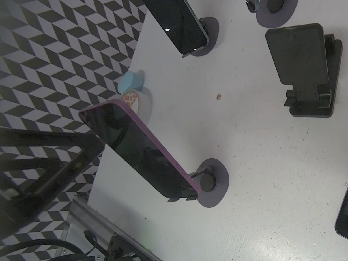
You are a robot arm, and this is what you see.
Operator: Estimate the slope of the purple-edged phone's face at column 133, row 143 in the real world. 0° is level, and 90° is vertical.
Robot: 56 degrees
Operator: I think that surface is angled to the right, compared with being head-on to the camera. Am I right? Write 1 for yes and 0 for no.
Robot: 0
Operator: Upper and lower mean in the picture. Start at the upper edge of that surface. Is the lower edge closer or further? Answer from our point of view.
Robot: Further
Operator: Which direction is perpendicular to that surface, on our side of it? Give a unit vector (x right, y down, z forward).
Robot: x=-0.41, y=0.59, z=-0.69
